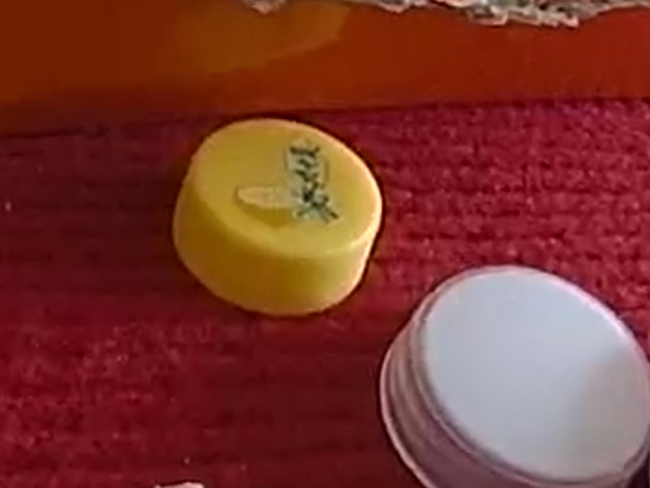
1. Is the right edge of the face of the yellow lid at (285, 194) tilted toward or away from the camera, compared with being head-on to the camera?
Away
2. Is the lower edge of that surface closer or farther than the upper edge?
Closer
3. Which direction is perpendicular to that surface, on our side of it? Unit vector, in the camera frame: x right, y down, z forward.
x=0.27, y=-0.66, z=-0.70
